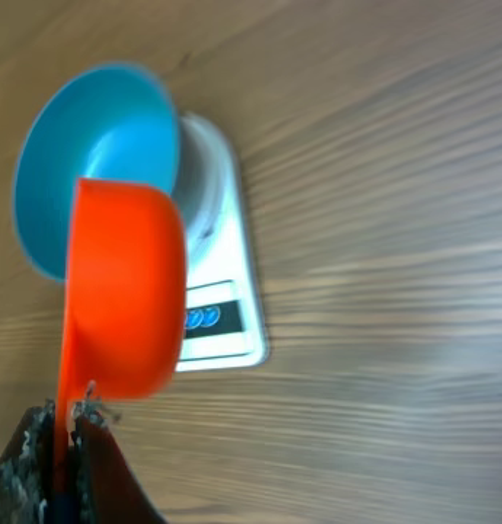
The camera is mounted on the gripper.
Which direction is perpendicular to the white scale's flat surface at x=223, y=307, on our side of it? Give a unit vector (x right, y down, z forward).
(-0.38, -0.04, -0.92)
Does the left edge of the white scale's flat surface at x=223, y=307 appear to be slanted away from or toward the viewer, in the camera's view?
Away.
